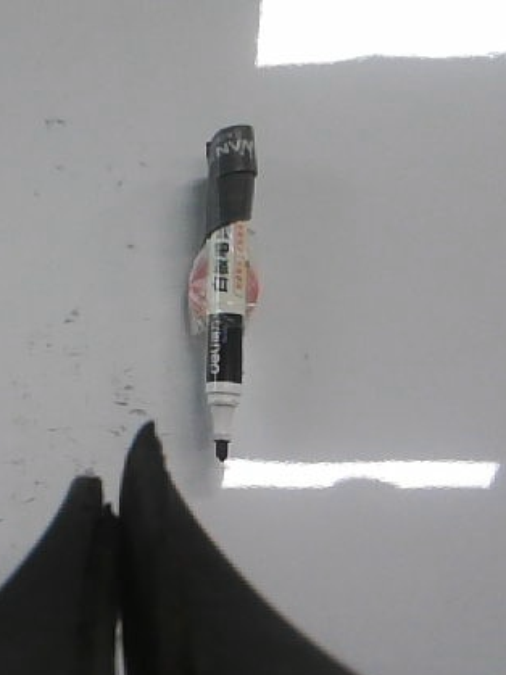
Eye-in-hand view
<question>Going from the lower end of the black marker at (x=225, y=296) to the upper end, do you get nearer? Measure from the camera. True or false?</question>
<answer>False</answer>
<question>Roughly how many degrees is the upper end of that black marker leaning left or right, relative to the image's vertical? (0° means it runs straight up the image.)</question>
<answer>2° right</answer>
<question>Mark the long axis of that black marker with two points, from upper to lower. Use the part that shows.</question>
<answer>(x=232, y=126) and (x=219, y=459)</answer>
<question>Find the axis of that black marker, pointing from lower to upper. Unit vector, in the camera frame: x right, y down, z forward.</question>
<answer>[0.03, -0.98, 0.20]</answer>
